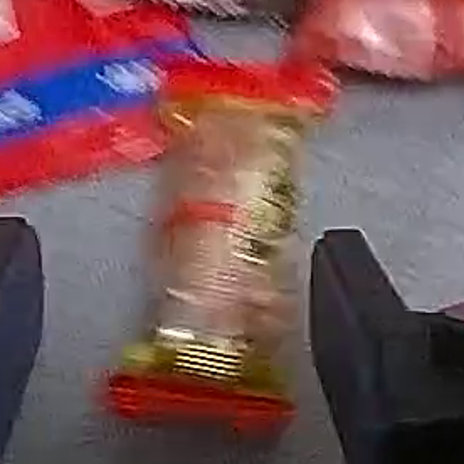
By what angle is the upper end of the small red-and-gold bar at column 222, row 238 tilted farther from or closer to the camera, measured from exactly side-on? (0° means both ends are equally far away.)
33° farther from the camera.
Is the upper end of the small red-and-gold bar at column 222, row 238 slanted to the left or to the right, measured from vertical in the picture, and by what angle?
4° to the right.
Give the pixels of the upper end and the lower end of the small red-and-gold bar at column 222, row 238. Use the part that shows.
column 235, row 43 and column 208, row 432
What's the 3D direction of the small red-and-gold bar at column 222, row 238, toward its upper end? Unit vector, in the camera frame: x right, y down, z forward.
x=0.05, y=-0.84, z=0.54
